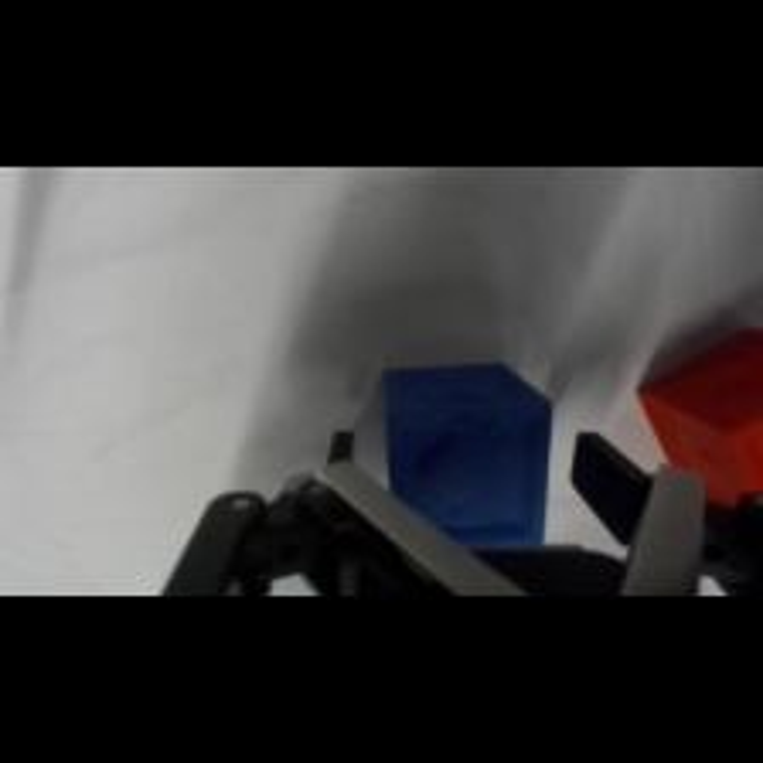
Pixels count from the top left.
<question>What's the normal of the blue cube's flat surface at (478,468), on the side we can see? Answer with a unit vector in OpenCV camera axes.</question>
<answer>x=0.00, y=0.24, z=-0.97</answer>
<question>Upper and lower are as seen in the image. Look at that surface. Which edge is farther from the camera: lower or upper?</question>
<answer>Lower</answer>
